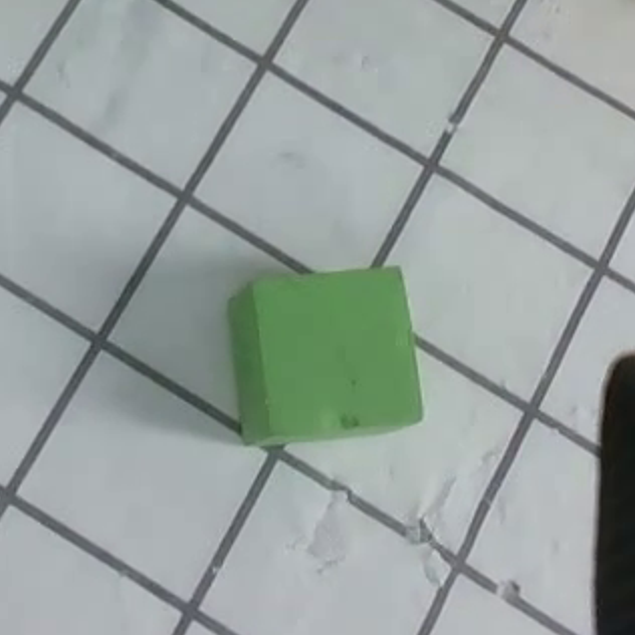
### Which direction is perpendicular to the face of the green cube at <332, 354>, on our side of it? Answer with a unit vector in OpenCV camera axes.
[0.19, -0.16, -0.97]

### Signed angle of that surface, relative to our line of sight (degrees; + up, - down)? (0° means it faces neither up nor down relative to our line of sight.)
8

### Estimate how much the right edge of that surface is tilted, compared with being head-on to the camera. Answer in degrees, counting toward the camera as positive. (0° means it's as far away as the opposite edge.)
-12

